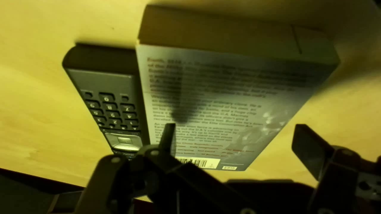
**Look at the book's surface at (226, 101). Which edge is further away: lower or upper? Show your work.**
Normal (right, down, forward): (-0.04, 0.82, -0.57)
Result: Lower.

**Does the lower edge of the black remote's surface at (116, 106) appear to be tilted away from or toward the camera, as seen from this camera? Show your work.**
Normal (right, down, forward): (-0.08, 0.79, -0.60)
Result: Away.

